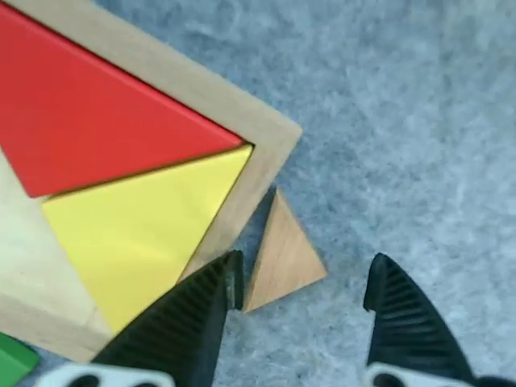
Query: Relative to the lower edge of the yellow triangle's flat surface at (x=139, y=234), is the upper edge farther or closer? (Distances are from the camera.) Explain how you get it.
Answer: Normal (right, down, forward): [-0.06, 0.38, -0.92]
Result: closer
